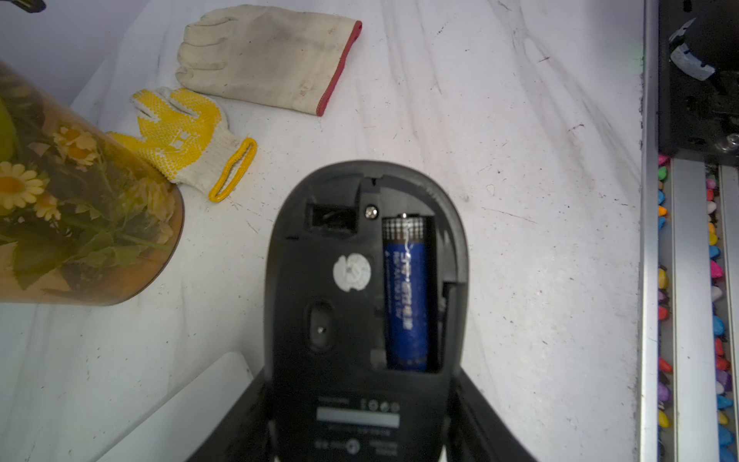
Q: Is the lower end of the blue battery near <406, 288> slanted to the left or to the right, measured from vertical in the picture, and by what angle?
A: To the right by 2 degrees
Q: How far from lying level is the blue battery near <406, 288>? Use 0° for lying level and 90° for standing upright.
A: 17 degrees
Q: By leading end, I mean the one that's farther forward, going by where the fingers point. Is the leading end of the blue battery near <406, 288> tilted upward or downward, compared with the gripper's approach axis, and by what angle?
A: Upward by 59 degrees
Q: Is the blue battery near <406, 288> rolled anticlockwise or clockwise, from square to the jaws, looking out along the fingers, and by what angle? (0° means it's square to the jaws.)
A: Anticlockwise by 1 degree
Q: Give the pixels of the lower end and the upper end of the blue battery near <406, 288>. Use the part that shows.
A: <409, 370> and <404, 215>
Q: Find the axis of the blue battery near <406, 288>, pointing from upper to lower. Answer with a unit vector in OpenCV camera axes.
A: x=0.03, y=1.00, z=-0.06
